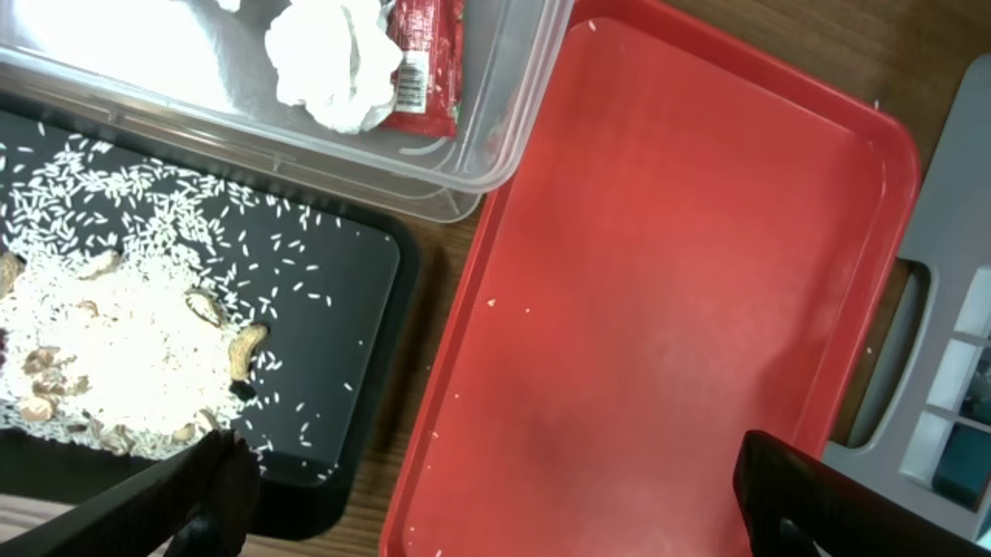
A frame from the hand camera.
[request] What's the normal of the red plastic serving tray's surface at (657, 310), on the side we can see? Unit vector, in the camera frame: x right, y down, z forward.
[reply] (0.21, 0.11, -0.97)
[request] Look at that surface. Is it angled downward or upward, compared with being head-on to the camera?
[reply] down
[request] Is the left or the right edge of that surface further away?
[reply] right
